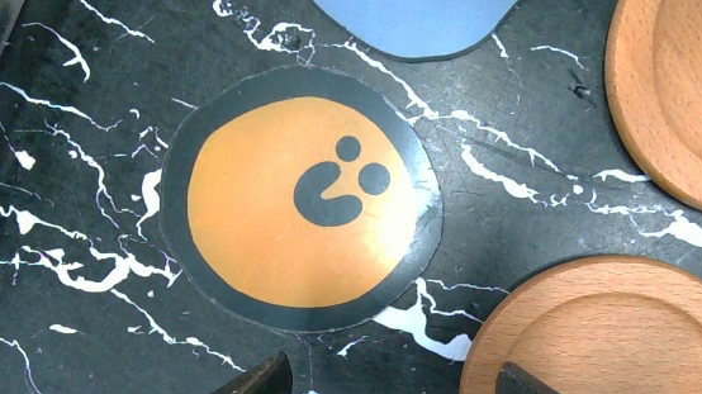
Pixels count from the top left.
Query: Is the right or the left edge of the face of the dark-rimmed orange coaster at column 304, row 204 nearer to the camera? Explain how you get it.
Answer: Normal (right, down, forward): x=-0.22, y=-0.05, z=-0.97
Result: The right edge.
